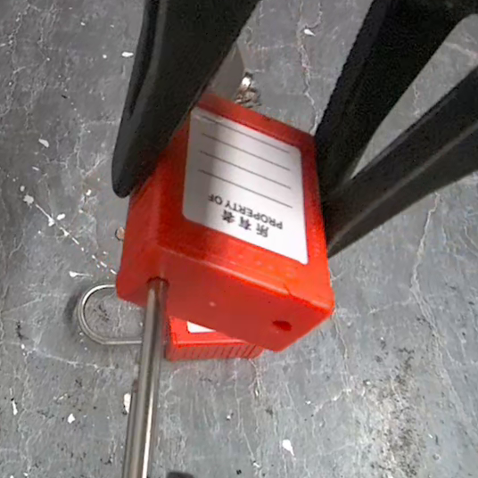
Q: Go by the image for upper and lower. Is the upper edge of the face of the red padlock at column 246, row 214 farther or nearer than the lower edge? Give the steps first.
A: Normal (right, down, forward): x=0.49, y=-0.50, z=-0.71
Result: farther
